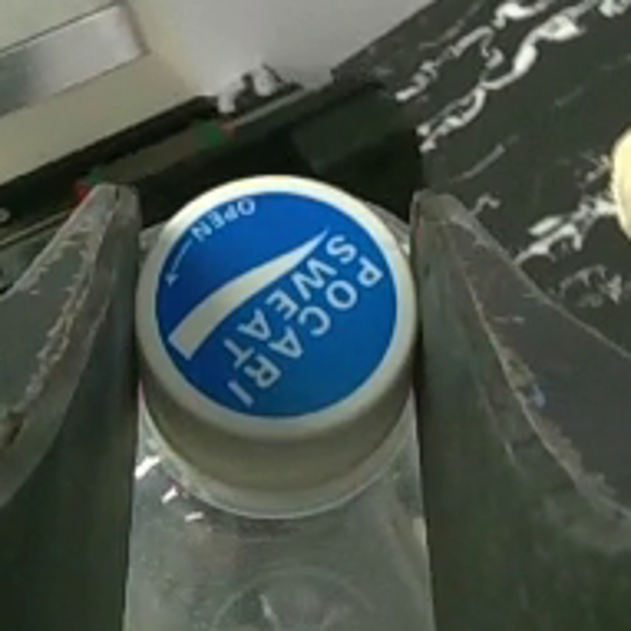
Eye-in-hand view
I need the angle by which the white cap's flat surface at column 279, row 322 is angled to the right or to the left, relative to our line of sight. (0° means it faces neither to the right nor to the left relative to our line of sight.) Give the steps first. Normal (right, down, forward): x=0.05, y=-0.30, z=-0.95
Result: to the right by 1 deg
